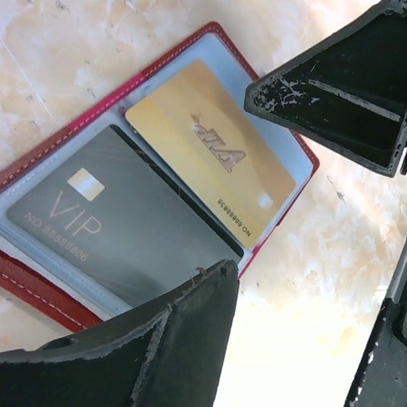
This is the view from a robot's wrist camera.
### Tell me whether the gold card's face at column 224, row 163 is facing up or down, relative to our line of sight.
up

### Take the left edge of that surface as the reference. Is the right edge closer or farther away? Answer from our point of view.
farther away

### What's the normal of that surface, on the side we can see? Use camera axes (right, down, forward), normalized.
[0.52, -0.15, -0.84]

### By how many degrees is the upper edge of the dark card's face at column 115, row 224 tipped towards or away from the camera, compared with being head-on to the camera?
7 deg away from the camera

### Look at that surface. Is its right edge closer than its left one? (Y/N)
N

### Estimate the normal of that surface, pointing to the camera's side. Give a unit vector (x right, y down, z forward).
[0.51, -0.15, -0.85]

